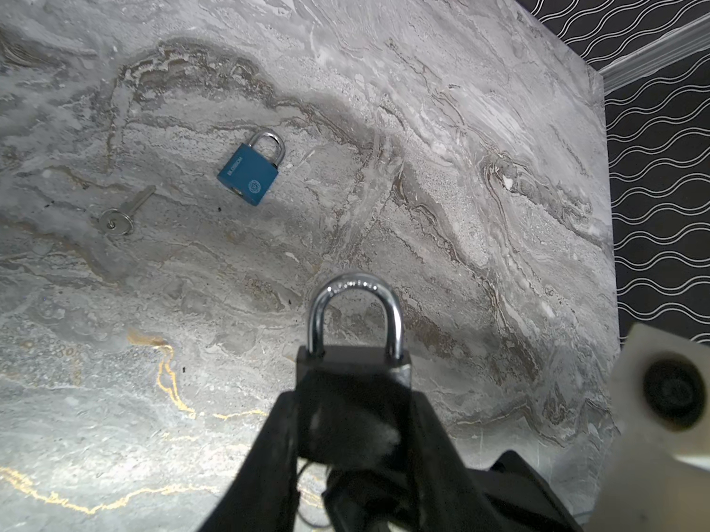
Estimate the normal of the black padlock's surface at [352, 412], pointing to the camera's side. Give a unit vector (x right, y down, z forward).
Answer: x=-0.02, y=0.16, z=-0.99
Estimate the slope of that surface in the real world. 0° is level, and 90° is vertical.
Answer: 32°.
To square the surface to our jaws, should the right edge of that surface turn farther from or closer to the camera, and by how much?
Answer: Turn it 2° farther from the camera.
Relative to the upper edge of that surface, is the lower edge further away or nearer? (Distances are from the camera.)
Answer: Further away.
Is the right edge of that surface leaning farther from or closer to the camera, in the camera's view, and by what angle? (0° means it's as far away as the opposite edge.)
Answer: 2° closer.
